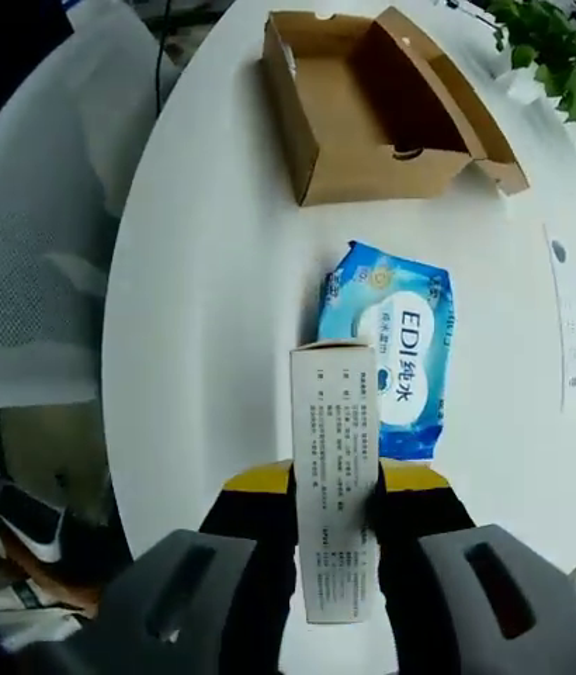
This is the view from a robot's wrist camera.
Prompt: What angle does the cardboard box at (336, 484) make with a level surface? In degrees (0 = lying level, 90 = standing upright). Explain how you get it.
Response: Ends: upper (327, 342); lower (345, 622)
Axis, lower to upper (right, down, forward): x=-0.02, y=-0.97, z=0.23
Up: x=0.09, y=-0.10, z=-0.99
Result: 7°

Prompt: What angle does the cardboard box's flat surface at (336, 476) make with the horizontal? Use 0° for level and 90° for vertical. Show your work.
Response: Normal (right, down, forward): x=-0.06, y=-0.25, z=-0.97
Up: x=0.09, y=-0.10, z=-0.99
Result: 12°

